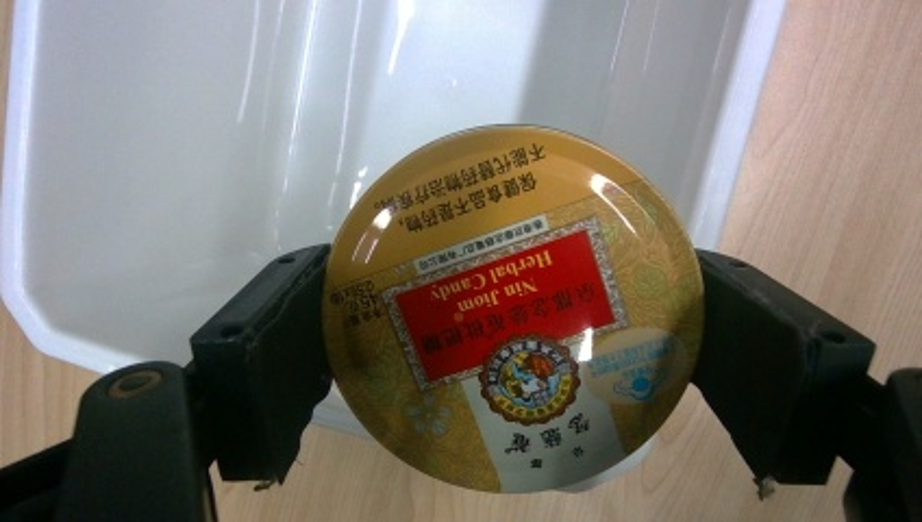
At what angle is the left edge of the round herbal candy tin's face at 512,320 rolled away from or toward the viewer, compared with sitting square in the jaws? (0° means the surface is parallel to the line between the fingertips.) Away from the viewer by 2 degrees.
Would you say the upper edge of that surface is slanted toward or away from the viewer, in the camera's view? Toward the viewer.
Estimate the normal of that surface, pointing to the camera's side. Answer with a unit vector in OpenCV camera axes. x=-0.04, y=0.20, z=-0.98
